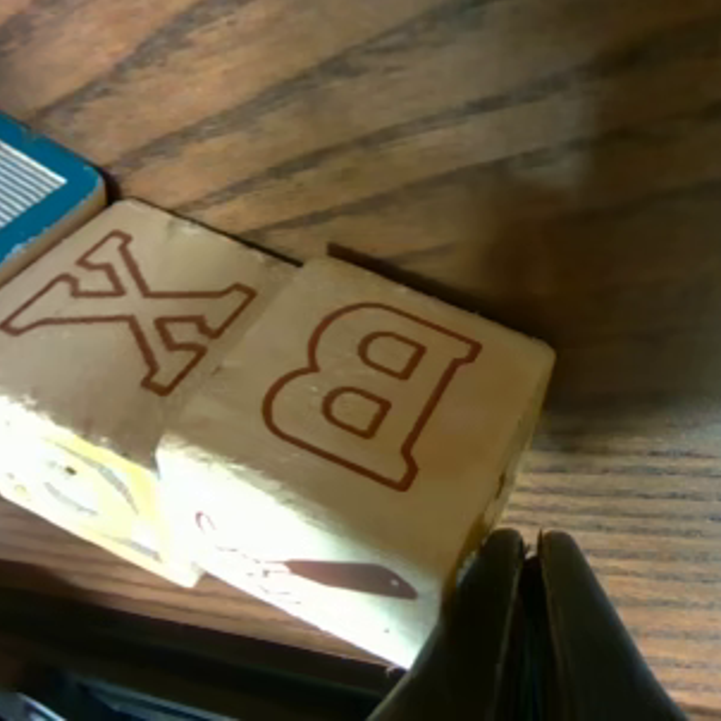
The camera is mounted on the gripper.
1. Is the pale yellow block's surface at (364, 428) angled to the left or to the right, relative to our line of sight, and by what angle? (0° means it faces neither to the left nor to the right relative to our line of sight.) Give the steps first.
Normal (right, down, forward): [-0.02, -0.56, -0.83]
Result: 2 degrees left
